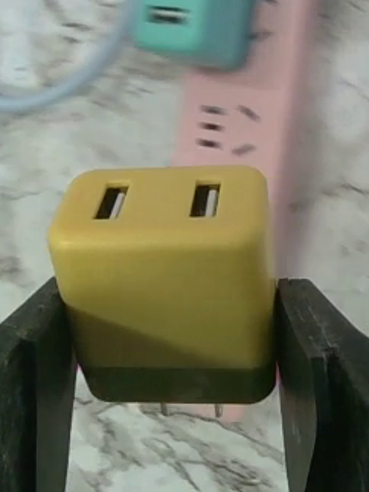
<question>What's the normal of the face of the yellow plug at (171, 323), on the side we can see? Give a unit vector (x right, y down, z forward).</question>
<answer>[-0.12, 0.60, -0.79]</answer>
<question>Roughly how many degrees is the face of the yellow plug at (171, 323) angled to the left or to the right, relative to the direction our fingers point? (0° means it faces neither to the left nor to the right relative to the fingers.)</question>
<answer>Left by 6°.</answer>
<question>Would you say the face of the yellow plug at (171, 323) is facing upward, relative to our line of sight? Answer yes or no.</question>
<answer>No.</answer>
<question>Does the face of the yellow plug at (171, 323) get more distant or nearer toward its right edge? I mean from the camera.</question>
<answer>Nearer.</answer>
